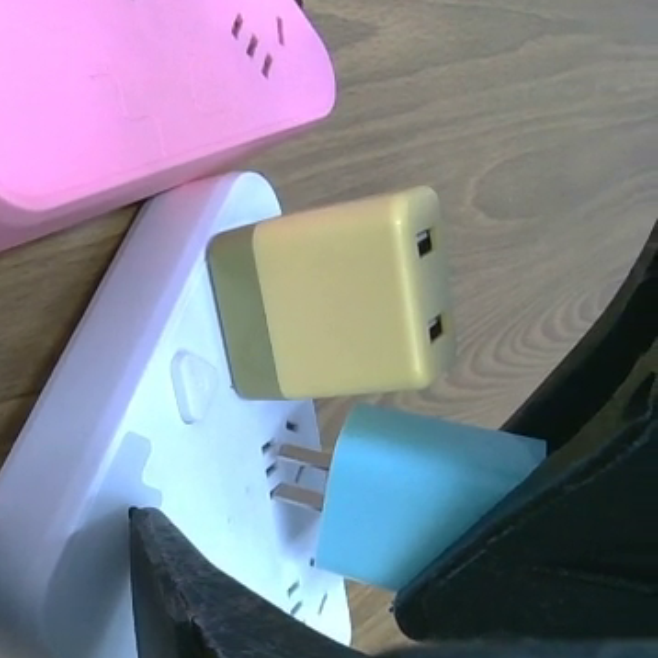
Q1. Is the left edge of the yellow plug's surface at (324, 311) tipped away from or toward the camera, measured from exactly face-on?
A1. away

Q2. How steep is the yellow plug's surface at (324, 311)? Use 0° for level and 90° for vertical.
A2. 76 degrees

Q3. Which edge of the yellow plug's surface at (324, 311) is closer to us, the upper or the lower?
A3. upper

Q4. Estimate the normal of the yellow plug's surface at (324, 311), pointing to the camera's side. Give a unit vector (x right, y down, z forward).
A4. [-0.36, 0.22, -0.91]

